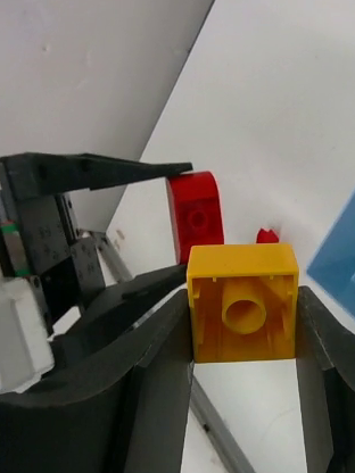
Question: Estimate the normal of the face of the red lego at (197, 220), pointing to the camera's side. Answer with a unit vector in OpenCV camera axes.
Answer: x=0.22, y=0.15, z=-0.96

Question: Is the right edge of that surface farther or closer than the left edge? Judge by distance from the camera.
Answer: farther

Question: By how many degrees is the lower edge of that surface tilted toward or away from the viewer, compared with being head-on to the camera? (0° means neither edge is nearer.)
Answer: 7° away from the viewer

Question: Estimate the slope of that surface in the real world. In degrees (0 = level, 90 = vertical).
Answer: 69°

